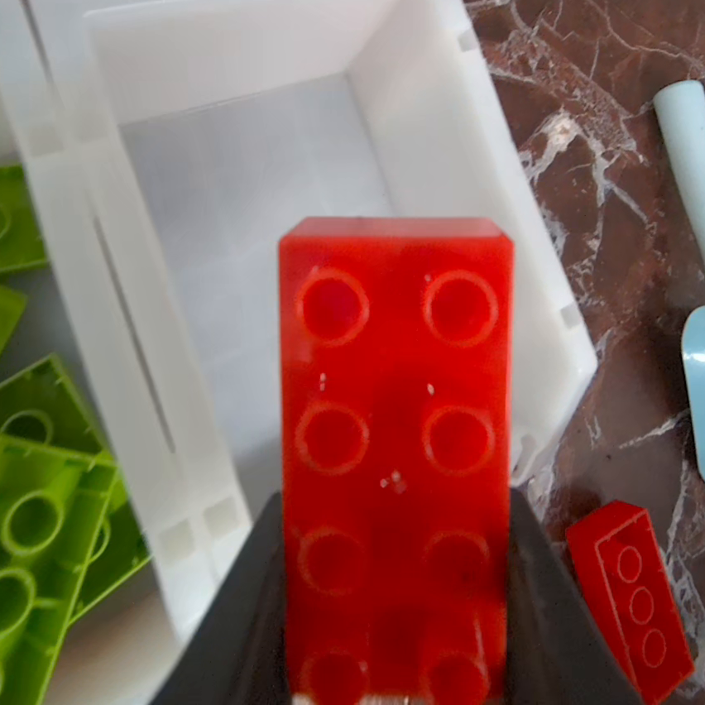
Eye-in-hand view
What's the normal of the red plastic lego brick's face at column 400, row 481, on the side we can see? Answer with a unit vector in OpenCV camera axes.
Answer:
x=-0.07, y=0.31, z=-0.95
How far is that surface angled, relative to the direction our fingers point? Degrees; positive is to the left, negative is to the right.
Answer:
0
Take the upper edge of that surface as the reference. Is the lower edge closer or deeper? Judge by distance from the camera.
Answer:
Deeper.
